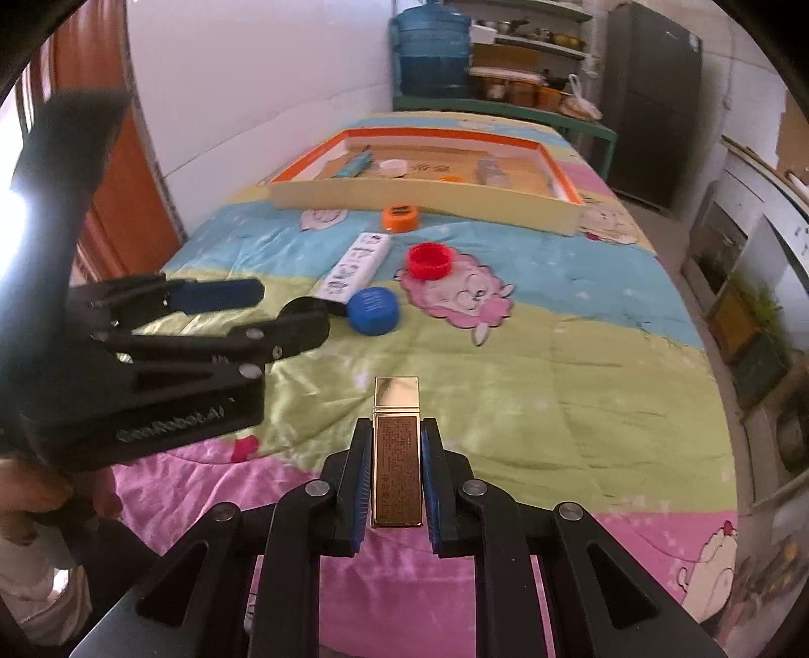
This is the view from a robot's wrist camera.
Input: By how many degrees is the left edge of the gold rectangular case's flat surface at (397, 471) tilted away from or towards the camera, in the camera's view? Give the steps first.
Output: Normal (right, down, forward): (-0.07, -0.66, -0.75)
Result: Away by 5 degrees
